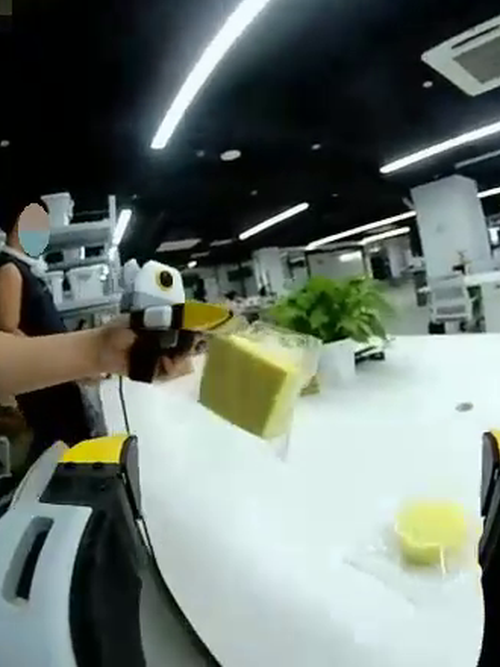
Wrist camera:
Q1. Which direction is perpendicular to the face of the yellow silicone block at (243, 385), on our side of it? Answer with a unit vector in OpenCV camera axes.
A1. x=-0.63, y=-0.05, z=-0.77

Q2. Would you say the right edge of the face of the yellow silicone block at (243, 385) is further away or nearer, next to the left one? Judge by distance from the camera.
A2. Nearer

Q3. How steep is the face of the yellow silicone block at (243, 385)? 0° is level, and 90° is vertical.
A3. 74 degrees

